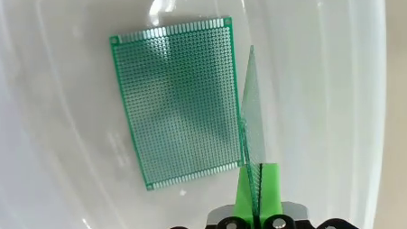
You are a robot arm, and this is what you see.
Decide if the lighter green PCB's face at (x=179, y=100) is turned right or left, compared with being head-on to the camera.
right
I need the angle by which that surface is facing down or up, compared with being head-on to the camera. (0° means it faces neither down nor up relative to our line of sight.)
down by 22 degrees
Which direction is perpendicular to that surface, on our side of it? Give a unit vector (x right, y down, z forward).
(0.24, 0.41, -0.88)
